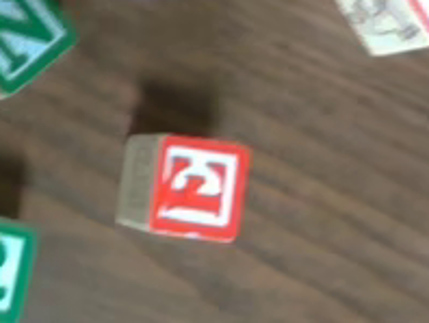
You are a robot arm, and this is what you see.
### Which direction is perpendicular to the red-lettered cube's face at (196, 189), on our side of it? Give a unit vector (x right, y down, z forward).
x=0.44, y=0.01, z=-0.90

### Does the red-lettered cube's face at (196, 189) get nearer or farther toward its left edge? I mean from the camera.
nearer

